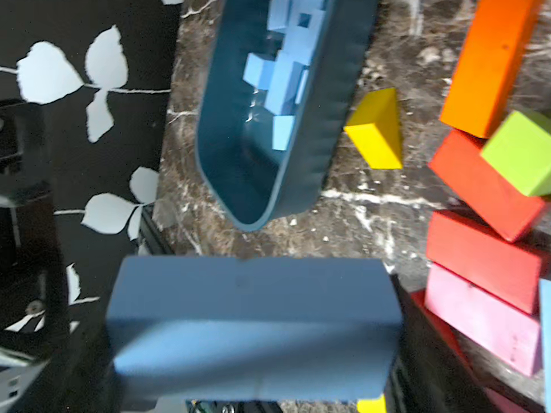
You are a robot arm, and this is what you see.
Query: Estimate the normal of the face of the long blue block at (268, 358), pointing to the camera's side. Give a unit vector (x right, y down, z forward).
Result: (0.06, 0.66, -0.75)
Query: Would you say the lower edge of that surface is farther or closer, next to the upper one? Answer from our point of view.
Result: Farther
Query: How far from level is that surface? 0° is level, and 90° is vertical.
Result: 64 degrees
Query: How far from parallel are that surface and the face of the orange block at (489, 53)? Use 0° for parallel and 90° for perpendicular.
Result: 64 degrees
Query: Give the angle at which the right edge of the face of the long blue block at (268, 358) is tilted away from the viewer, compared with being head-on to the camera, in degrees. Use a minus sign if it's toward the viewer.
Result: 4
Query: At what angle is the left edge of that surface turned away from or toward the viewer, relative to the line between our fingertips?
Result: 1 degree toward
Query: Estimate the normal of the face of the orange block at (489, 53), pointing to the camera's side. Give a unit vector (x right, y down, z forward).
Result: (-0.81, 0.06, -0.59)
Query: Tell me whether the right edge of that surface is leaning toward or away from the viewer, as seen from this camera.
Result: Toward
